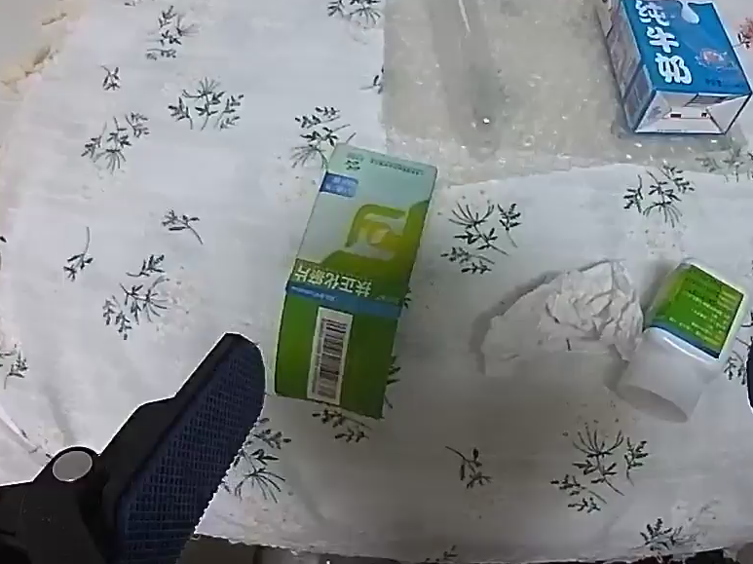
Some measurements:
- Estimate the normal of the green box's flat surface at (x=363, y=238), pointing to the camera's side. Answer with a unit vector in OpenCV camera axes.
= (-0.04, -0.34, -0.94)
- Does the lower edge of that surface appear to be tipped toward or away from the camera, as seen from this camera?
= toward
